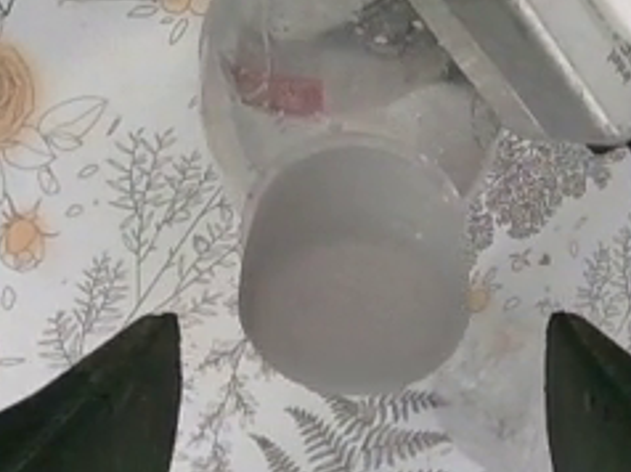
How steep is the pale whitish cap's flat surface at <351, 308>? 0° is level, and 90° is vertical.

23 deg.

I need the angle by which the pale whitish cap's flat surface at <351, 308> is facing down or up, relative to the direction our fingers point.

Up by 24 deg.

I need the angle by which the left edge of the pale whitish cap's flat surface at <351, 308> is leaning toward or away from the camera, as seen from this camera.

Toward by 3 deg.

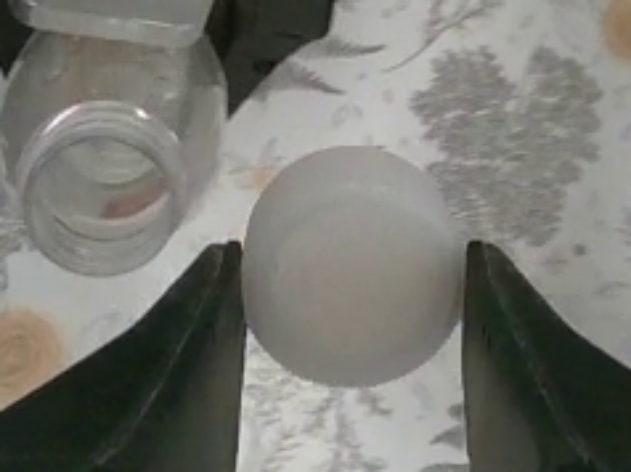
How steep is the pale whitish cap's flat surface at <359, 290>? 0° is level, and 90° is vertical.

26 deg.

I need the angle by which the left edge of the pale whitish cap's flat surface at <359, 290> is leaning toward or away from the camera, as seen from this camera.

Toward by 6 deg.

